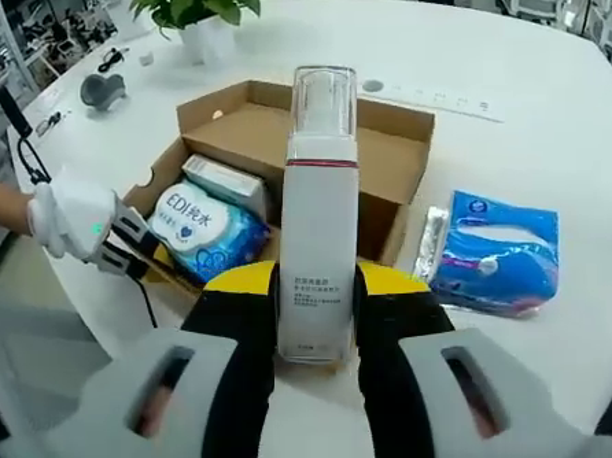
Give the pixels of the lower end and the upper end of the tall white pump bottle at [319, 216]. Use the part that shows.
[317, 363] and [320, 66]
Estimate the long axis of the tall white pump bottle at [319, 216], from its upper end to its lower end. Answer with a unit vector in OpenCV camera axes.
x=-0.01, y=1.00, z=0.05
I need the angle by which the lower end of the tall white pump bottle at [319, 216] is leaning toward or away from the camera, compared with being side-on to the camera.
1 deg away
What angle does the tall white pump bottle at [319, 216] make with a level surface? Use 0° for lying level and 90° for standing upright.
32 deg
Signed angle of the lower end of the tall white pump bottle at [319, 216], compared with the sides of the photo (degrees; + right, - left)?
-1
